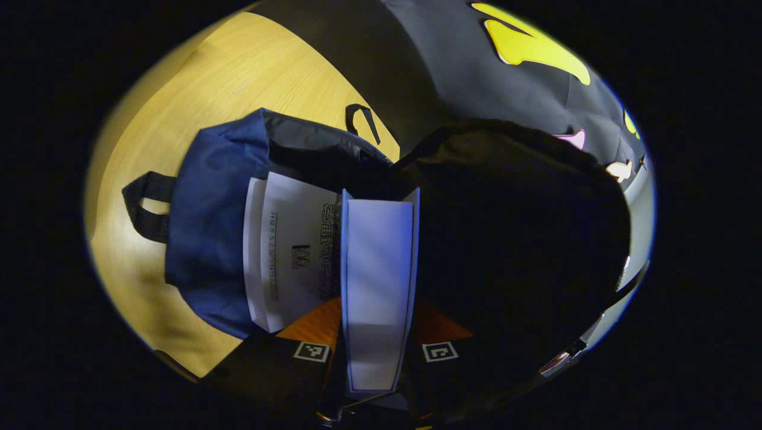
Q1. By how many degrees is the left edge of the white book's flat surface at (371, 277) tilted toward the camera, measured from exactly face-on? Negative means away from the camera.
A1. -3

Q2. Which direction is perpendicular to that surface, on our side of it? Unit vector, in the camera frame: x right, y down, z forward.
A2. [-0.01, -0.04, -1.00]

